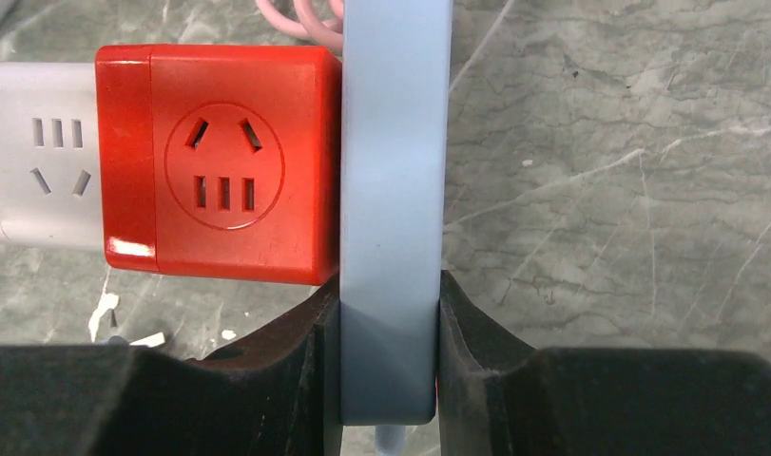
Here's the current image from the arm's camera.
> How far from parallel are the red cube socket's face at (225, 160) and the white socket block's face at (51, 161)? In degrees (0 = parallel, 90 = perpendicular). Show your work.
Normal (right, down, forward): (-0.14, 0.13, -0.98)
Other normal: (-0.19, 0.17, -0.97)
Result: 4 degrees
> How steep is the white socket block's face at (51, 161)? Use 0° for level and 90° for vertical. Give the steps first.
Normal (right, down, forward): (-0.19, 0.17, -0.97)
Up: (-0.28, -0.03, -0.96)
Result: 13 degrees
